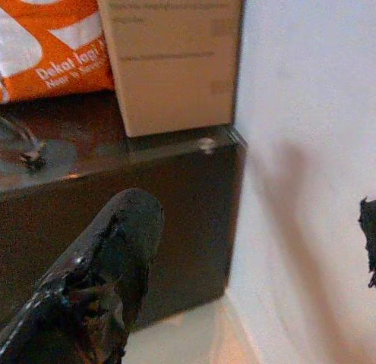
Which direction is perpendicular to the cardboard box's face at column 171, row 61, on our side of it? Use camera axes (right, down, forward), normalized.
(0.31, 0.64, -0.70)
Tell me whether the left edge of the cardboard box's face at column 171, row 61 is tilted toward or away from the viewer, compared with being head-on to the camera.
toward the viewer
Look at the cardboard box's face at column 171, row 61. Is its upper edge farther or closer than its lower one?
closer
